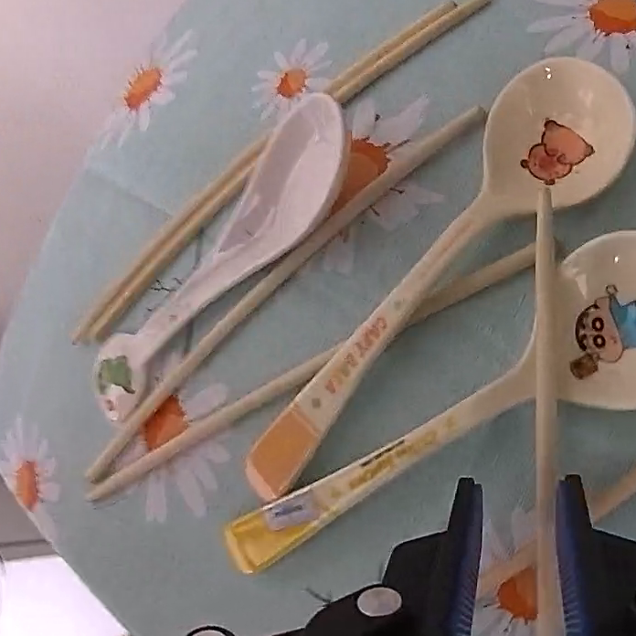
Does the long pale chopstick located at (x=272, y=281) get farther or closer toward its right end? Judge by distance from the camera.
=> Closer
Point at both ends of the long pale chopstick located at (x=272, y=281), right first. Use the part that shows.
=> (x=482, y=107) and (x=88, y=479)
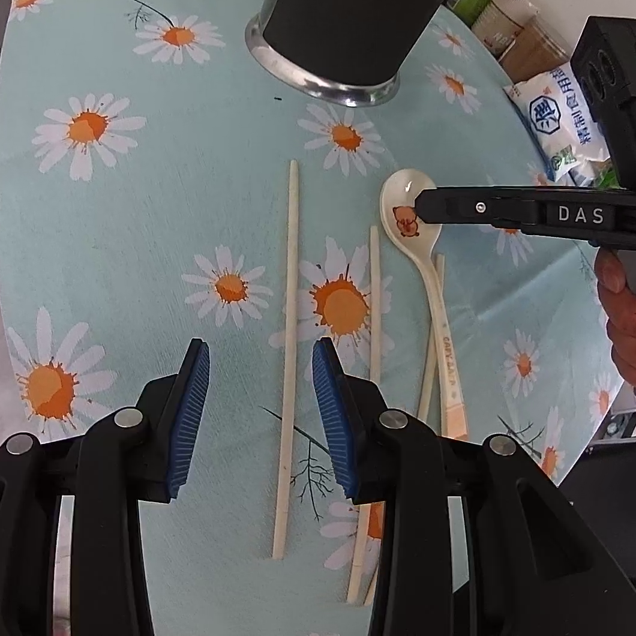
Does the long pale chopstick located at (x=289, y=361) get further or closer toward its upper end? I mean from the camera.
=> Further
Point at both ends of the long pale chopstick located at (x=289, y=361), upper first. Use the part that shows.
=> (x=294, y=159) and (x=279, y=559)
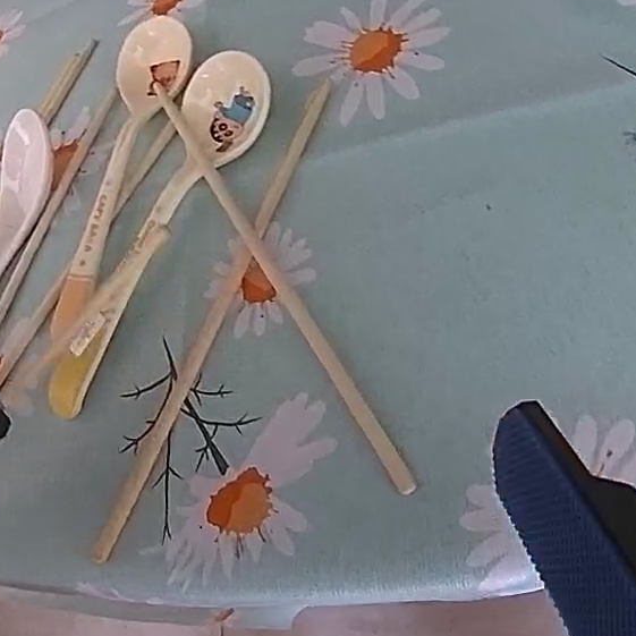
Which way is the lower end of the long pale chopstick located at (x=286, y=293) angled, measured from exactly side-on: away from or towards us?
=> Towards us
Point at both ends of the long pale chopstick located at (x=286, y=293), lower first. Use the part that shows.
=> (x=412, y=492) and (x=158, y=94)
